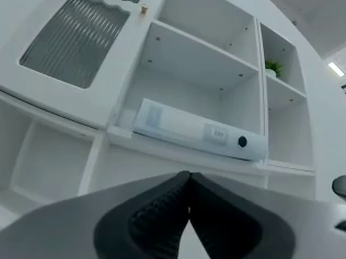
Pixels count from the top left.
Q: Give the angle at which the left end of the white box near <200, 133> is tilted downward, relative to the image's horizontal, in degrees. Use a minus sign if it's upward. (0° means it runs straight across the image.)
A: -15
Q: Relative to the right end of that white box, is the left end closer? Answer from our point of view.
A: Yes.
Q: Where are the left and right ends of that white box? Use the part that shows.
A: <135, 114> and <268, 151>
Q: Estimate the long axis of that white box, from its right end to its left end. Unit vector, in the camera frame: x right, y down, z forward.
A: [-0.92, -0.27, -0.27]
